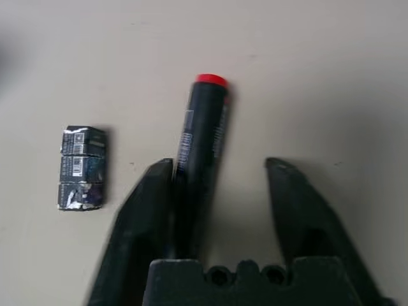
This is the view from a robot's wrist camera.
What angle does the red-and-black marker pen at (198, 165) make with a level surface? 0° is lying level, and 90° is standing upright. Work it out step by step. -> Ends: upper (212, 74); lower (183, 258)
Axis, lower to upper (right, down, forward): (0.15, -0.98, 0.14)
Up: (-0.19, -0.15, -0.97)
Result: 1°.
